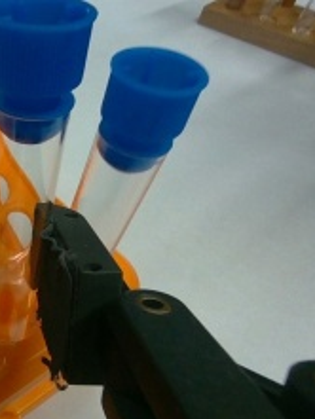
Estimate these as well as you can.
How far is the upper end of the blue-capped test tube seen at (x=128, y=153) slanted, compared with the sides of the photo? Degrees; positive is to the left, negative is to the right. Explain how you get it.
Ends: upper (x=171, y=51); lower (x=91, y=242)
Result: -23
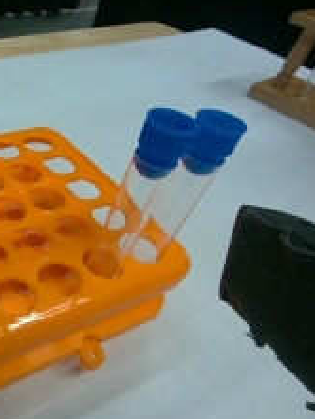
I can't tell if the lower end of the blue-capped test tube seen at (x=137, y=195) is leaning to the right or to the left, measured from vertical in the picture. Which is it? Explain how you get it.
Ends: lower (x=97, y=273); upper (x=179, y=111)
Result: Left.
